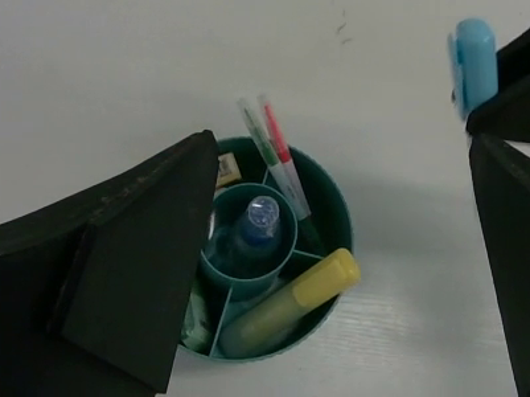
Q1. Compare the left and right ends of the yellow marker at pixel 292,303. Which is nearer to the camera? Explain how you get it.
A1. Ends: right 354,259; left 223,352
Axis, left to right (right, down, forward): x=0.71, y=-0.54, z=-0.45
Result: Right.

